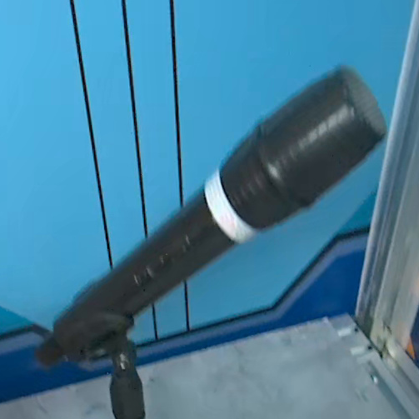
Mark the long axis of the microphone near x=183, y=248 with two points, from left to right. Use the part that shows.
x=41, y=364 and x=371, y=93
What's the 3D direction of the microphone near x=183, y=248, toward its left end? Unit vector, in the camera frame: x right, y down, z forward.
x=-0.73, y=0.56, z=0.39
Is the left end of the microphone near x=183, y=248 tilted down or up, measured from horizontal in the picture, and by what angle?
39 deg down
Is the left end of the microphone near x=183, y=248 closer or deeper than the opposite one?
deeper
